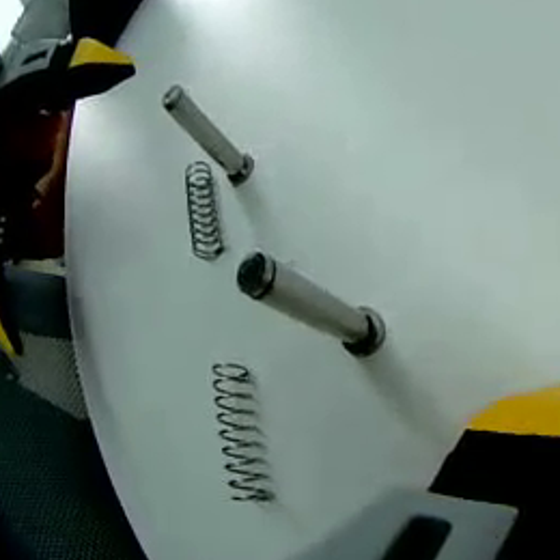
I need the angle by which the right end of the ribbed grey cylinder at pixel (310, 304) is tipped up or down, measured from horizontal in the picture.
down by 29 degrees
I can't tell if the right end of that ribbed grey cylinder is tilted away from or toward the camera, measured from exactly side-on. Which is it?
away from the camera
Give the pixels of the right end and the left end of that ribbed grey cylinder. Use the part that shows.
(383, 341) and (241, 263)
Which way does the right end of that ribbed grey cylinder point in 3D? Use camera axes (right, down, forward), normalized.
x=0.61, y=0.33, z=0.72
